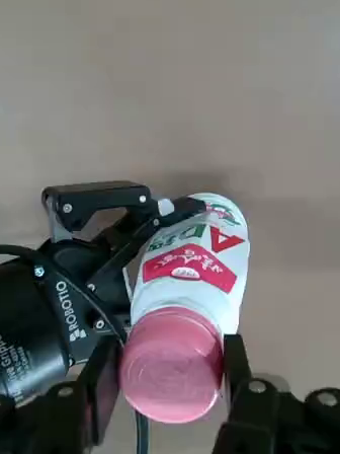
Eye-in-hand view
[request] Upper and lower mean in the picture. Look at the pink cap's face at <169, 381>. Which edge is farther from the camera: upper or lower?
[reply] lower
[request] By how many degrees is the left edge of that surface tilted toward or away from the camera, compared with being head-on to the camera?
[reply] away by 6°
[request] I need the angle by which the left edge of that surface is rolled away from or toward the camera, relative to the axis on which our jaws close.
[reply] away by 1°
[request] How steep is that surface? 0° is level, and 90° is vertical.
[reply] 8°
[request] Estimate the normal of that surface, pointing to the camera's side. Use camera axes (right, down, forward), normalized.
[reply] x=-0.09, y=0.13, z=-0.99
